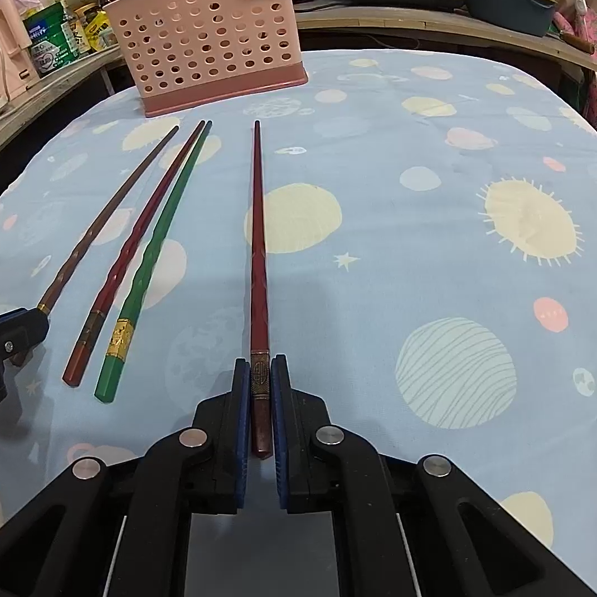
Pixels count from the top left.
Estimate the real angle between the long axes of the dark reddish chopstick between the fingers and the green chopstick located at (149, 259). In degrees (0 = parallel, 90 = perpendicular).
6°.
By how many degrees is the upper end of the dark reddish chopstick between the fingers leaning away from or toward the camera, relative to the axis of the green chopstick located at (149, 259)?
2° away from the camera.
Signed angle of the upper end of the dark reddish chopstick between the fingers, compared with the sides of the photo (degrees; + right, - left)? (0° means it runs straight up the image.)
-1
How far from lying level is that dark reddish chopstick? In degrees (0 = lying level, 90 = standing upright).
1°.
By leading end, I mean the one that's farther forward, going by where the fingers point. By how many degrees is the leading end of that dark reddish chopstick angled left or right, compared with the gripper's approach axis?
1° left.
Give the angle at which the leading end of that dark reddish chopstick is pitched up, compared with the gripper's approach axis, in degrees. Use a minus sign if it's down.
36
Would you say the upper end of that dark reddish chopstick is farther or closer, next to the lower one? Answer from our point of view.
Farther.
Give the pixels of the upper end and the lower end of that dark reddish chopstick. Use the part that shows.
(257, 120) and (261, 458)
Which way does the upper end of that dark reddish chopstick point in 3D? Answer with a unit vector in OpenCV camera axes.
(-0.08, -0.80, 0.60)
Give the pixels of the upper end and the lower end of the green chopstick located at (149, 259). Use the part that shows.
(210, 121) and (102, 402)
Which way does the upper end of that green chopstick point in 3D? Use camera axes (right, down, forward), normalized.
(0.03, -0.81, 0.58)
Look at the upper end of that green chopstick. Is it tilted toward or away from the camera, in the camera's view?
Away from the camera.
